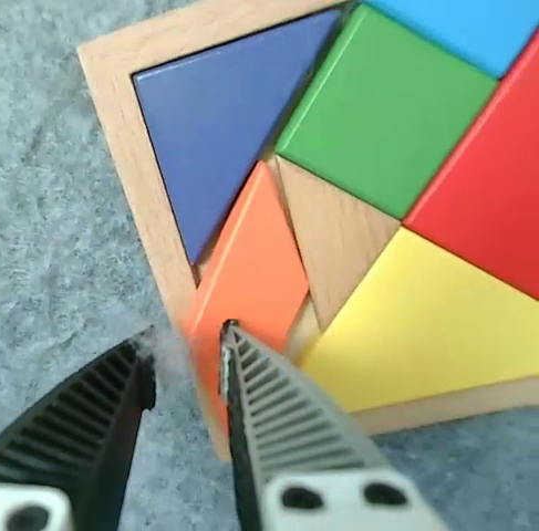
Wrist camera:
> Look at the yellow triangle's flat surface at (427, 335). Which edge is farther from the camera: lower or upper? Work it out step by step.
Normal (right, down, forward): x=0.06, y=0.33, z=-0.94
Result: Lower
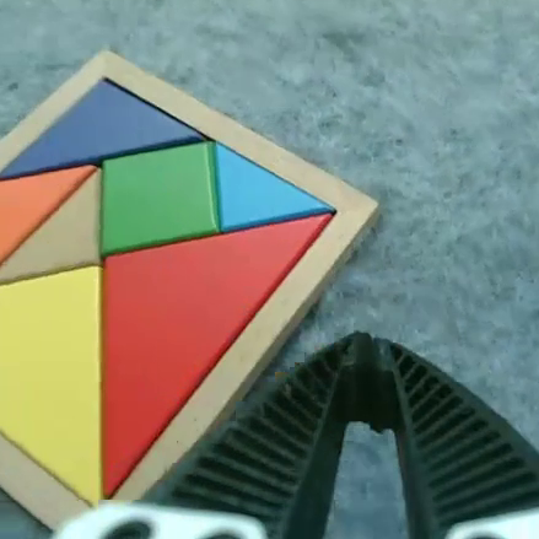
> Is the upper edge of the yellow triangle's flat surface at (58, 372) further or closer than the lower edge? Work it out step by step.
Normal (right, down, forward): x=-0.26, y=-0.39, z=-0.88
Result: Further
